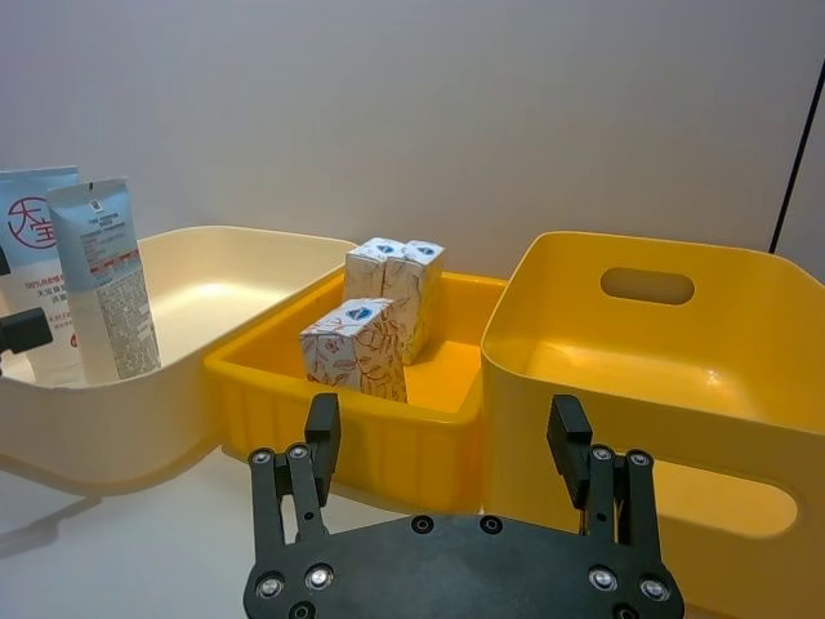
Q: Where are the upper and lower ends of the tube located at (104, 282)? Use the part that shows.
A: (81, 181) and (125, 378)
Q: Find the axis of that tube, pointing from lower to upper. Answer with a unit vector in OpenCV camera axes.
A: x=-0.04, y=-0.95, z=-0.30
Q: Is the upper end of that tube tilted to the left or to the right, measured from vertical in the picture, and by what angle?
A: 12 deg left.
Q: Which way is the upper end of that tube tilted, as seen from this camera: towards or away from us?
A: Towards.
